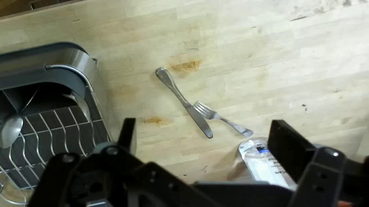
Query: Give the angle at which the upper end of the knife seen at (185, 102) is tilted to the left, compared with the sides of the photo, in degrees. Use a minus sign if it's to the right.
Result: 39
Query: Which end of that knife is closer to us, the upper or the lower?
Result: The upper end.
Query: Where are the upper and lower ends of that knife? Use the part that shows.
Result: (157, 68) and (213, 137)
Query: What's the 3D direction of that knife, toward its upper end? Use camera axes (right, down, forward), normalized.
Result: (-0.51, -0.64, -0.58)
